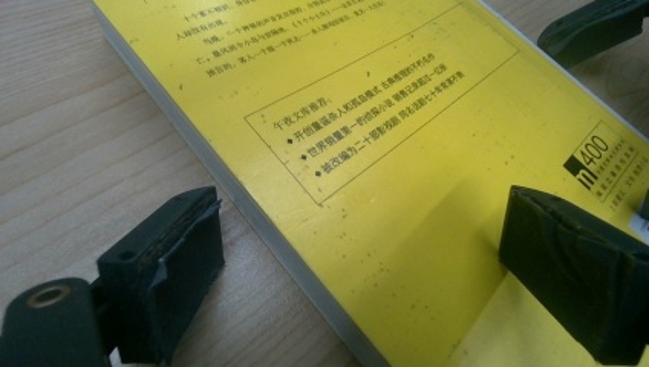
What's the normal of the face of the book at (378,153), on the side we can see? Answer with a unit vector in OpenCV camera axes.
(0.23, -0.41, -0.88)

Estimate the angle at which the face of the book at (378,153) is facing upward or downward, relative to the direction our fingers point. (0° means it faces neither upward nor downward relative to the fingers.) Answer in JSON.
{"direction": "up", "degrees": 44}

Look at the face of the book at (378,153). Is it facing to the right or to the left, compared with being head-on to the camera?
Right

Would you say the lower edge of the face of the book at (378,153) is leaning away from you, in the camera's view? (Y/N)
N

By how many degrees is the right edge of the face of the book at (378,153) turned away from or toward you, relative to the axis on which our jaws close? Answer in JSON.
{"direction": "away", "degrees": 13}

